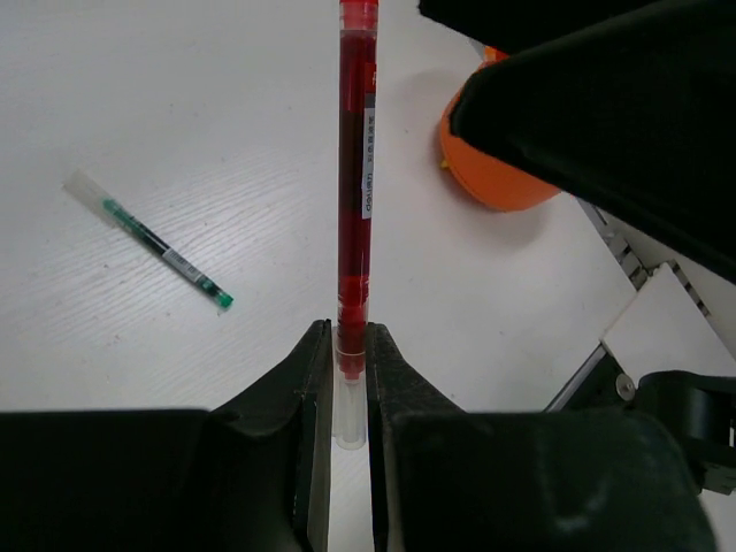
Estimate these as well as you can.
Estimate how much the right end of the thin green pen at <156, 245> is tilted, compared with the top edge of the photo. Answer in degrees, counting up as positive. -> -38
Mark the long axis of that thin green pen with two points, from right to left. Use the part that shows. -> <231, 304> and <70, 177>
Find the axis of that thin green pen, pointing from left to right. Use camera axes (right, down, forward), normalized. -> [0.77, 0.63, 0.10]
